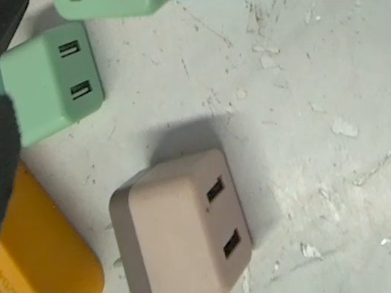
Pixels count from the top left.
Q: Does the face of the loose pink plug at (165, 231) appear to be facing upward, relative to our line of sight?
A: no
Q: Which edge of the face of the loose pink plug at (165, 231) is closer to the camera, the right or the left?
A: the right edge
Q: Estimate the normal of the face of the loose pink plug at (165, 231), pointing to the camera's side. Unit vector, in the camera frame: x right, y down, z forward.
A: [-0.50, 0.35, -0.80]
